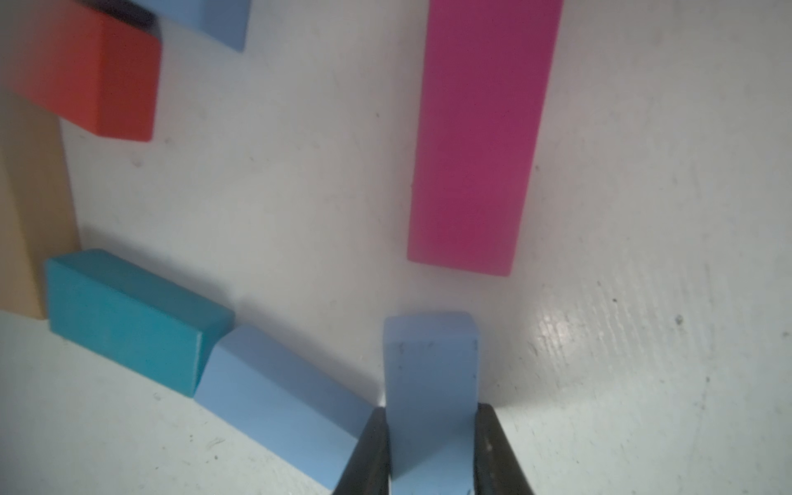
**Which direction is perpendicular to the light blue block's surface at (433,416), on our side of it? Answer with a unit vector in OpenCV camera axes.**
x=0.02, y=0.18, z=-0.98

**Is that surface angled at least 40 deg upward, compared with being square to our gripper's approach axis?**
no

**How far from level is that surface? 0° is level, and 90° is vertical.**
10 deg

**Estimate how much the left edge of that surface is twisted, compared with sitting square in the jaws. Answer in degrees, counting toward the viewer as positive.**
2

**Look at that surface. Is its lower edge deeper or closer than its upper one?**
deeper

